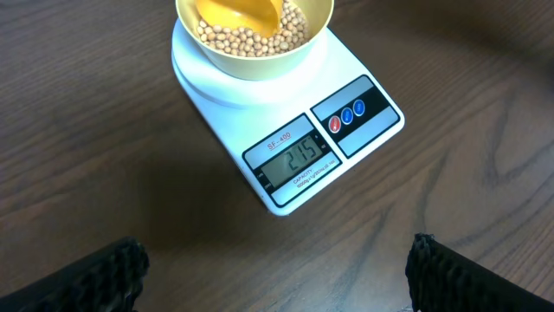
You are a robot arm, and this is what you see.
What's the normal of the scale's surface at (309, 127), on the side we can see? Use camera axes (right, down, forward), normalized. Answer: [0.09, -0.27, -0.96]
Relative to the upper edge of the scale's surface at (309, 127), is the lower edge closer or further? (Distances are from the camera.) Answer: Closer.
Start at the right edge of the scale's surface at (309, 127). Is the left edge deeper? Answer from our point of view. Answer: No.
